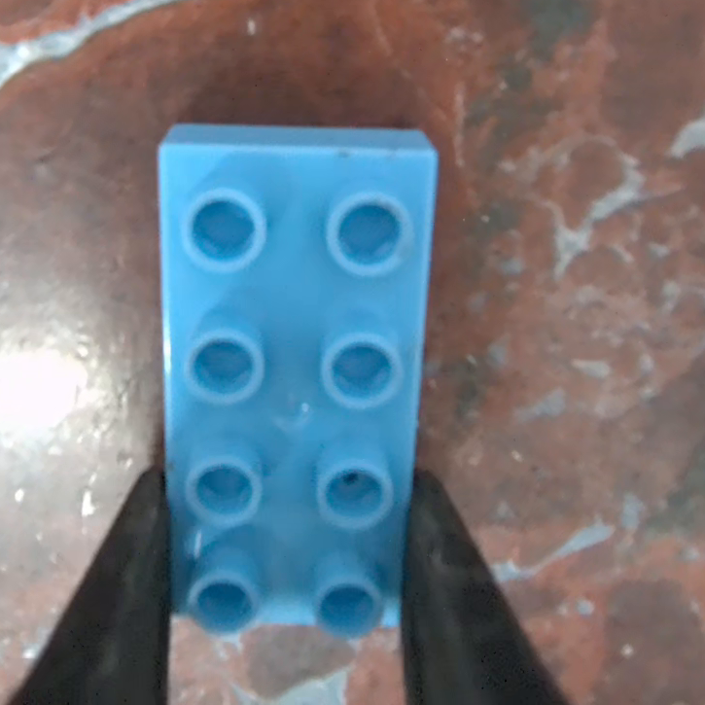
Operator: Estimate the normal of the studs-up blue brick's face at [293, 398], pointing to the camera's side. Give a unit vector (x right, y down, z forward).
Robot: (0.05, 0.50, -0.87)
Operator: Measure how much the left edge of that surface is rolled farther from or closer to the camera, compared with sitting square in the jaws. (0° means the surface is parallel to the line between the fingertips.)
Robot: 4 degrees farther.
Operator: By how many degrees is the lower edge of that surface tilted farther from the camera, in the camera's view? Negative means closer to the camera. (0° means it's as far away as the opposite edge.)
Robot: 33
